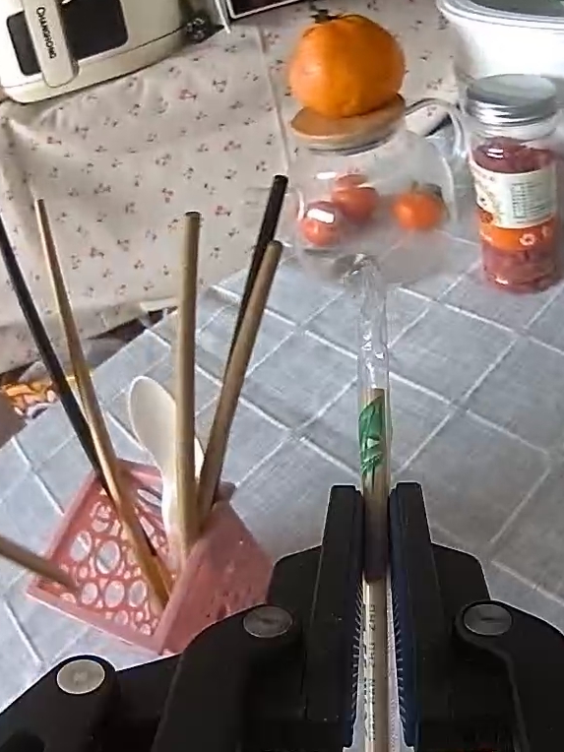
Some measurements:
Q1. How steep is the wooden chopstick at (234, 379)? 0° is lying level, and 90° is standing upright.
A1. 58 degrees.

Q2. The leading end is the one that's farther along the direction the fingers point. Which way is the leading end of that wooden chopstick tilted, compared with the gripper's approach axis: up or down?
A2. Down.

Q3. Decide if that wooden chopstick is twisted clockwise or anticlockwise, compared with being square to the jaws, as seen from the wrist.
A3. Clockwise.

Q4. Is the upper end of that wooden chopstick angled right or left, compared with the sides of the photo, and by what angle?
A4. Right by 15 degrees.

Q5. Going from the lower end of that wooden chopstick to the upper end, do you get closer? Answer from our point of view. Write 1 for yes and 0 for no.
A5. 1

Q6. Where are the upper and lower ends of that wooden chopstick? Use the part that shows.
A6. (275, 240) and (198, 520)

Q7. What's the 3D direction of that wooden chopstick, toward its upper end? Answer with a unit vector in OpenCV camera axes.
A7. (0.25, -0.74, -0.62)

